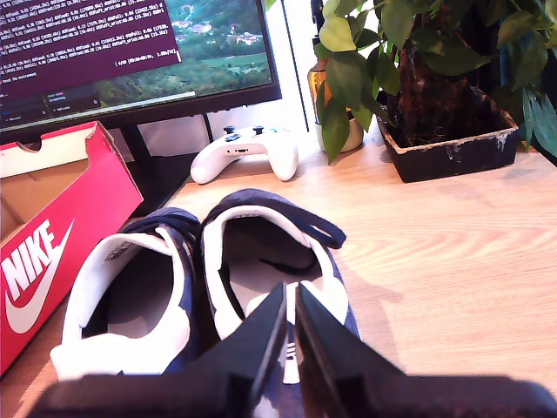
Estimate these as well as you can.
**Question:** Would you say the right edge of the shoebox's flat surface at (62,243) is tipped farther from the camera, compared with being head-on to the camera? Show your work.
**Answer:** Normal (right, down, forward): [0.96, -0.13, -0.24]
Result: Yes

